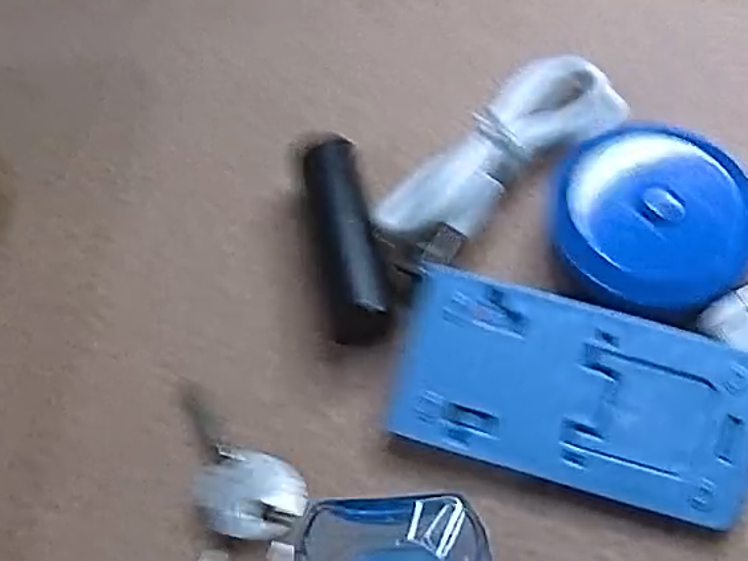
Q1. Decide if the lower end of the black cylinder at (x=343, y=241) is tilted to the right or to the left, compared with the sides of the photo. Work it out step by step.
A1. Ends: lower (x=366, y=344); upper (x=321, y=138)
Result: to the right

